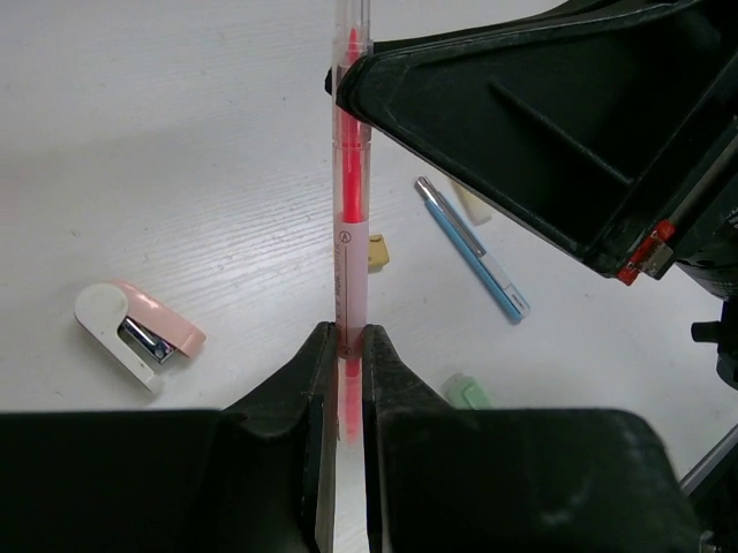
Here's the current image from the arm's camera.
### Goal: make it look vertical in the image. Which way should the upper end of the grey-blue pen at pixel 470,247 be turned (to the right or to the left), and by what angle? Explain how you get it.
Ends: upper 417,179; lower 524,317
Result: turn it to the right by 38 degrees

